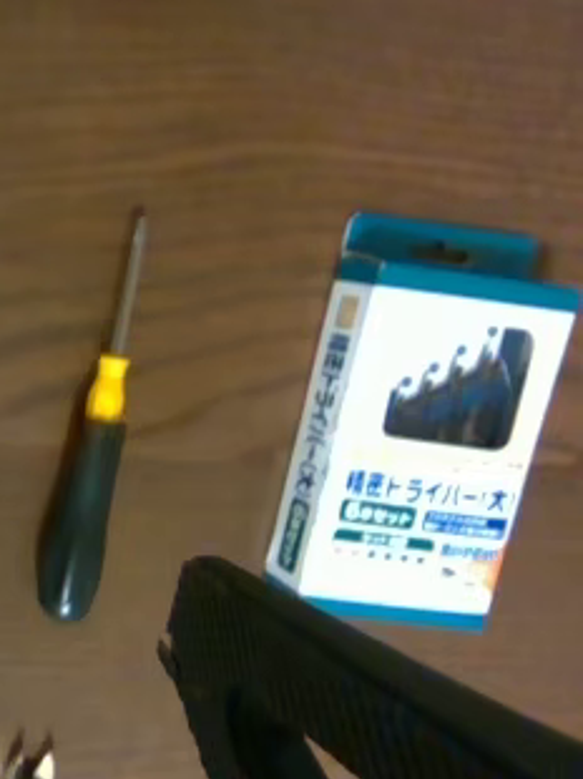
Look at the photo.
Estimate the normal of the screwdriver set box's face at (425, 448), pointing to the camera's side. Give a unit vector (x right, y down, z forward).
(0.55, 0.21, -0.81)

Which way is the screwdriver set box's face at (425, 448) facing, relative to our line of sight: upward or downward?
Downward.

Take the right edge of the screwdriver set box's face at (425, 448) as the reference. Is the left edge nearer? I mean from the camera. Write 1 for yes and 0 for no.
1

